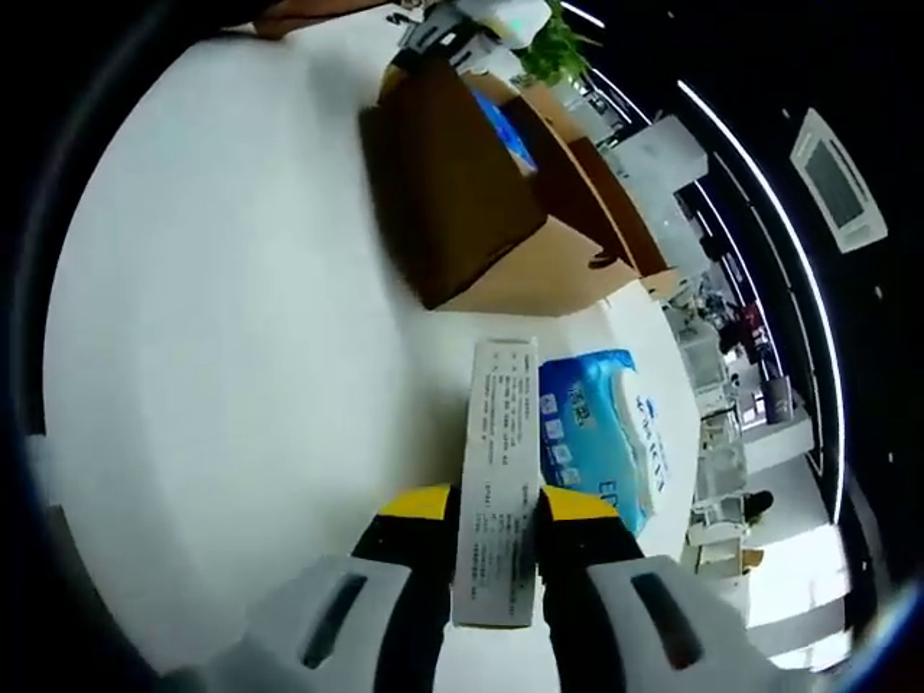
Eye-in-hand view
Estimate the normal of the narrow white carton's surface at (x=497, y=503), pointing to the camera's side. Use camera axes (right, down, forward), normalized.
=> x=0.01, y=-0.59, z=-0.80
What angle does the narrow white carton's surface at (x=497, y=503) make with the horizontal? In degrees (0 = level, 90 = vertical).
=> 39 degrees
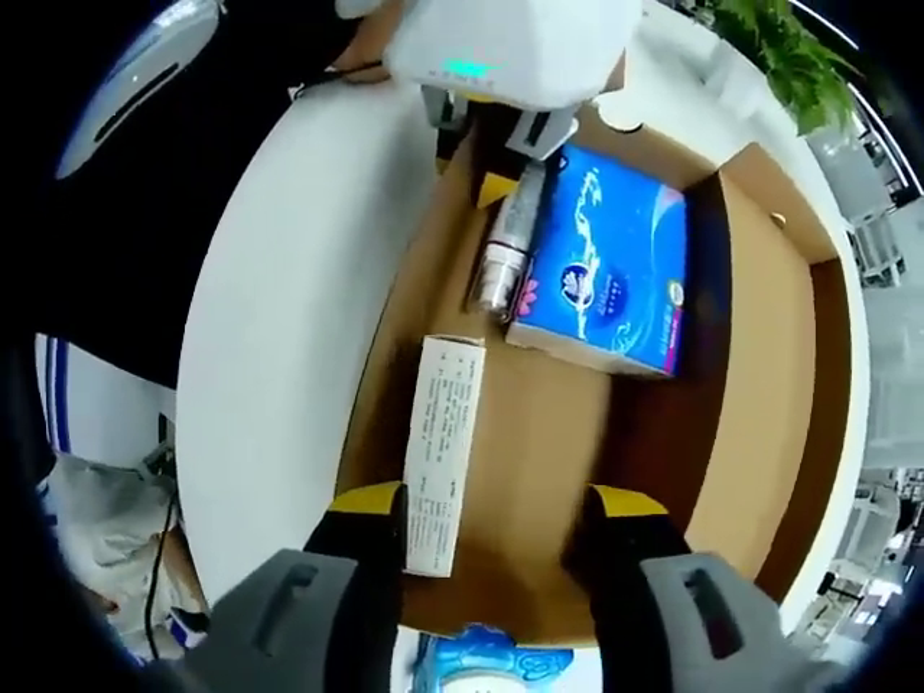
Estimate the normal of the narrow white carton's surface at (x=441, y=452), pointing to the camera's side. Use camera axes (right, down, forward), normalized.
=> x=0.01, y=-0.18, z=-0.98
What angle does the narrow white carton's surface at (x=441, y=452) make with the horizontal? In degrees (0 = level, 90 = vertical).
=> 3 degrees
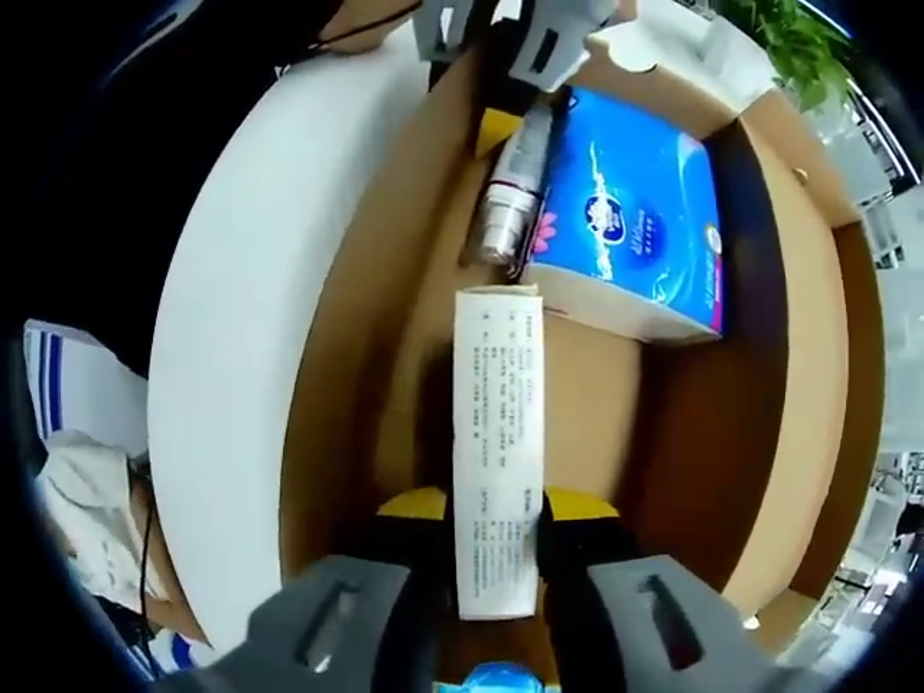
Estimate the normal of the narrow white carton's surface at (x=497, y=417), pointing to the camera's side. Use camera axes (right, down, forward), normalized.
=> x=-0.06, y=-0.14, z=-0.99
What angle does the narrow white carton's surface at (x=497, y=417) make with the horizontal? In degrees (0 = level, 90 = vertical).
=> 2 degrees
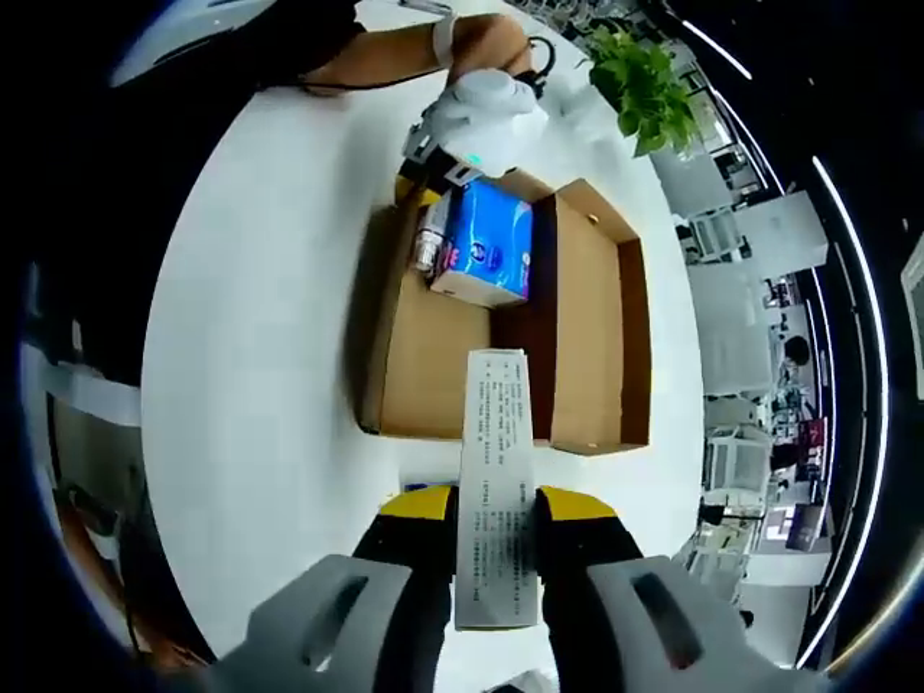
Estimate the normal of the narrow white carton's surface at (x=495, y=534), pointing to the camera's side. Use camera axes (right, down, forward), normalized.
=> x=0.01, y=-0.69, z=-0.72
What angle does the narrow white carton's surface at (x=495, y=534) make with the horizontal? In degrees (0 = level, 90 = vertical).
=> 43 degrees
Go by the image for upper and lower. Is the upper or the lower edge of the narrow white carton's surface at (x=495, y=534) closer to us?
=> lower
